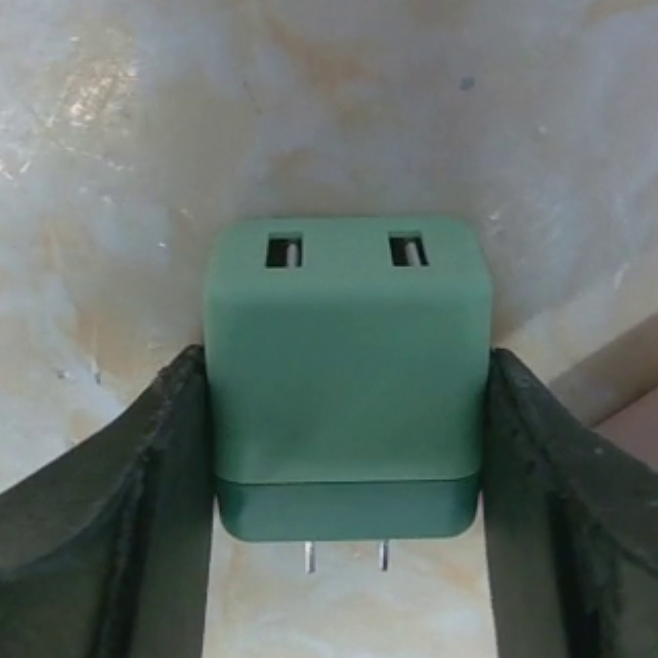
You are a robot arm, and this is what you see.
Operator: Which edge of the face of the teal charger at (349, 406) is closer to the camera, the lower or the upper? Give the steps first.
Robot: Normal (right, down, forward): [0.01, 0.37, -0.93]
Result: The upper edge
